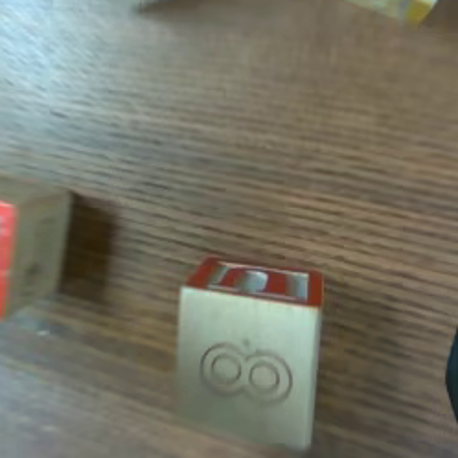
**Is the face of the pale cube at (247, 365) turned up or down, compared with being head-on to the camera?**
Down

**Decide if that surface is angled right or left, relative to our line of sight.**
Left

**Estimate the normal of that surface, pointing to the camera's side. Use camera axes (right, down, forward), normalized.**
x=-0.19, y=0.19, z=-0.96

